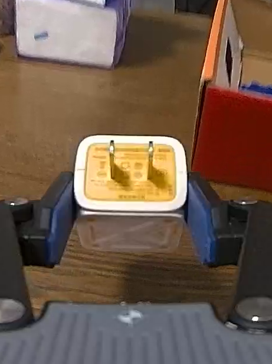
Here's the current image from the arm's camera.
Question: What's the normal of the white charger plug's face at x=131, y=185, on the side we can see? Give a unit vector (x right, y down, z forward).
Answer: [0.08, -0.39, -0.92]

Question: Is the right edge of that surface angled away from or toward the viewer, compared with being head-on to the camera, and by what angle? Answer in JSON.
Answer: {"direction": "away", "degrees": 4}

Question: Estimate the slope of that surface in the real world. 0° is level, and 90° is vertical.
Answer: 25°

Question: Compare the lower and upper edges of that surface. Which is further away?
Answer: upper

